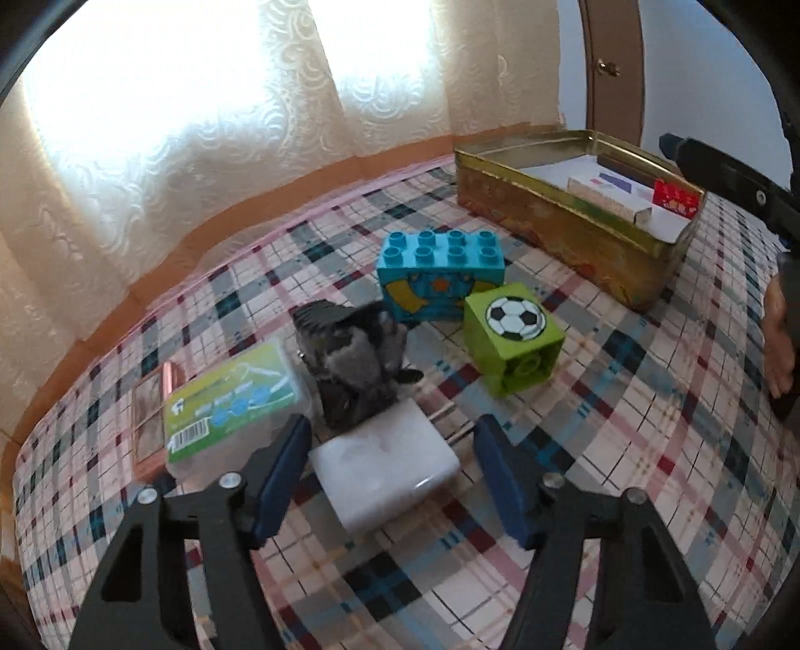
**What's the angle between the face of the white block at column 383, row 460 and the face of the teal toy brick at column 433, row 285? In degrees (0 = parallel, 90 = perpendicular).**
88 deg.

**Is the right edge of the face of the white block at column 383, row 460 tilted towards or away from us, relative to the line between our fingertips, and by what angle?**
Towards by 7 deg.

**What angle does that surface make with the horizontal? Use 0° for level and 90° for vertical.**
3 deg.

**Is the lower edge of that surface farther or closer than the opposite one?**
Closer.

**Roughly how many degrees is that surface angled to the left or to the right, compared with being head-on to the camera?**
Left by 8 deg.

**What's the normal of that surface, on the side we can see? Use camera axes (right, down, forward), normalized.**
[-0.09, -0.65, -0.75]

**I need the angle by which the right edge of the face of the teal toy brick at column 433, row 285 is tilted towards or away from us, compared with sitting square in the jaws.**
Towards by 9 deg.

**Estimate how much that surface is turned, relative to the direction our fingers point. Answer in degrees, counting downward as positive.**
36

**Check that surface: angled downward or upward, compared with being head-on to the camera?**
Down.

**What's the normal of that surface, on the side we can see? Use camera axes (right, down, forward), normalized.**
[-0.14, 0.74, -0.66]

